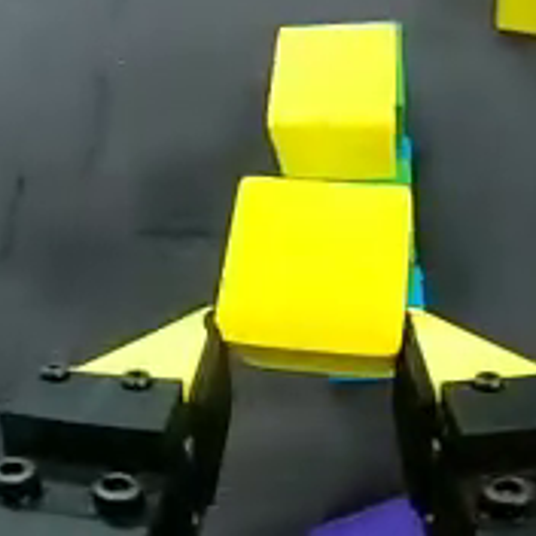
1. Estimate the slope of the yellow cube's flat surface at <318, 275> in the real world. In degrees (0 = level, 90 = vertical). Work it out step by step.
Normal (right, down, forward): (-0.14, -0.28, -0.95)
Up: (-0.17, -0.29, -0.94)
Result: 2 degrees.
